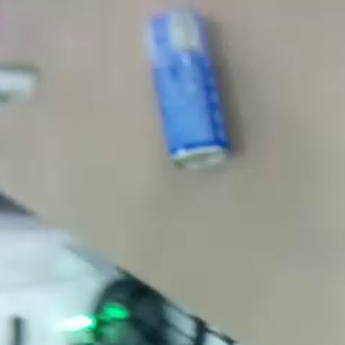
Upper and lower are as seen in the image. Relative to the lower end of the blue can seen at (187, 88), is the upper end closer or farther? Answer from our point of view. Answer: farther
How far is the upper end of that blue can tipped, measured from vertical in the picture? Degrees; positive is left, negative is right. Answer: 12
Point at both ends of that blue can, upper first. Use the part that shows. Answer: (170, 11) and (202, 166)
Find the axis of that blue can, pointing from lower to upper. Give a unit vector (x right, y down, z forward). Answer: [-0.18, -0.96, 0.21]
